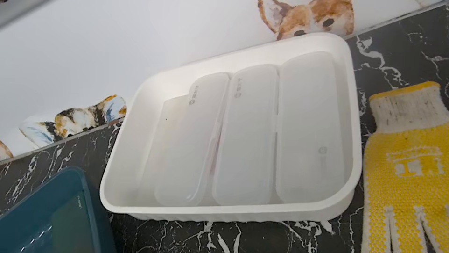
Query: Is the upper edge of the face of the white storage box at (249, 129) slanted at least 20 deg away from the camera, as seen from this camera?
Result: yep
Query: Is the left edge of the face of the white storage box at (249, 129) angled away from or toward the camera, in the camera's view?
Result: away from the camera
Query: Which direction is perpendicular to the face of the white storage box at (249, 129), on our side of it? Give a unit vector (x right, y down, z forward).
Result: (-0.41, -0.55, -0.72)
